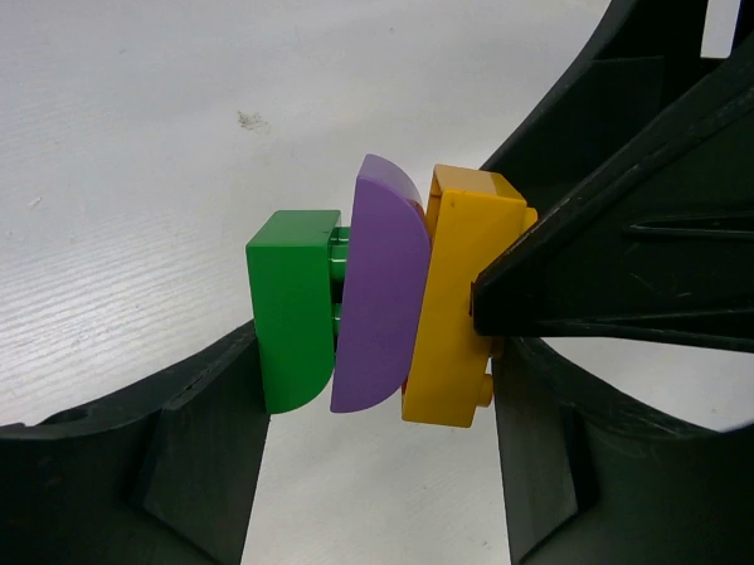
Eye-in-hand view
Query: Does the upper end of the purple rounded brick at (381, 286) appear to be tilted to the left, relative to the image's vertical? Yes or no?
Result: no
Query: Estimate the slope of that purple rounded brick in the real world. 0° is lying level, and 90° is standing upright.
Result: 36°
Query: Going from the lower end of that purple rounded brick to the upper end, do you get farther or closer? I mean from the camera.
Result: closer
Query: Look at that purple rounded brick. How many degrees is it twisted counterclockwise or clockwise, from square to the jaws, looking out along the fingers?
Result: 9° CW
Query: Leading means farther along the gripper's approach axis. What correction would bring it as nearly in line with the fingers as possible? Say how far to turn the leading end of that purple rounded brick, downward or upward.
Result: turn it 60° down
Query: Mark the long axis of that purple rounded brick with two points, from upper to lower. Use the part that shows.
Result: (399, 159) and (363, 415)
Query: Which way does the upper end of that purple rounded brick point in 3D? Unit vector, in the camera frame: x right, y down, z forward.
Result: [0.13, -0.92, -0.38]
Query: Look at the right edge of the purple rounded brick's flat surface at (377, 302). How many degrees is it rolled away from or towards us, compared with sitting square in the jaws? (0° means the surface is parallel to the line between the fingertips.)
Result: 1° away
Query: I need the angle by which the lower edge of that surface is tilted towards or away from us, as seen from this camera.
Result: 25° away
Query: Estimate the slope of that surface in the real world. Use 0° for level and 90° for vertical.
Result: 39°
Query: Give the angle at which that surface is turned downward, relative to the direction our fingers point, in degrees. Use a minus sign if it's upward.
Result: -29
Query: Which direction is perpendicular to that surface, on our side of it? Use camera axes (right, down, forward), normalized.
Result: [-0.03, 0.39, -0.92]
